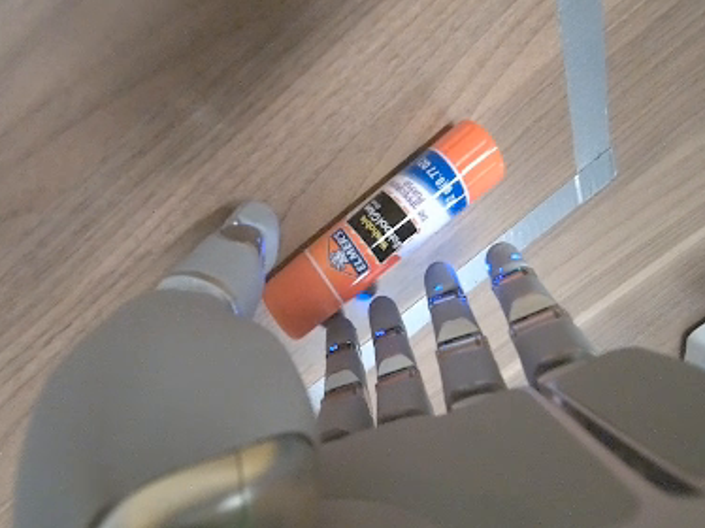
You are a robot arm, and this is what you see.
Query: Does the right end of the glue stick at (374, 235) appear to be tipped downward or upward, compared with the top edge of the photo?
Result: Up.
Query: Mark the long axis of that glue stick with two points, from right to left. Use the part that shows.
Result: (492, 138) and (274, 318)
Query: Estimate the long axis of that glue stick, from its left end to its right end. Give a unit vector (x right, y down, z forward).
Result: [0.80, -0.60, 0.06]
